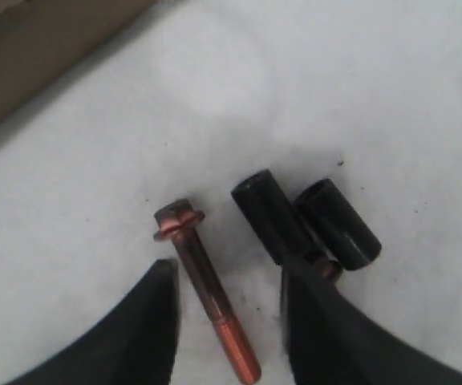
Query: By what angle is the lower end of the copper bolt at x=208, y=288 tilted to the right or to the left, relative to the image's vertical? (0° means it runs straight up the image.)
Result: 25° right
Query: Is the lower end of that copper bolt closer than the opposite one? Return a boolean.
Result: false
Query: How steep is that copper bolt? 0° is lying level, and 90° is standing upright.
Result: 3°
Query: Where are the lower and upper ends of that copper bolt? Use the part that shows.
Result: x=253, y=384 and x=168, y=204
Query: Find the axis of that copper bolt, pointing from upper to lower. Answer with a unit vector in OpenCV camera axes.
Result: x=0.41, y=0.90, z=0.12
